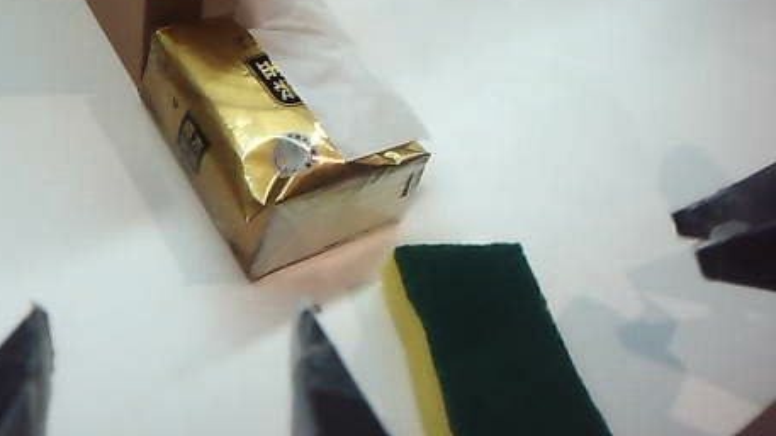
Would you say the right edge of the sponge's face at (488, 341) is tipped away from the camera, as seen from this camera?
yes
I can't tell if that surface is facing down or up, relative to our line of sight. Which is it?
up
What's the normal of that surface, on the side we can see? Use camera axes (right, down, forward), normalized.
[0.31, -0.60, -0.74]
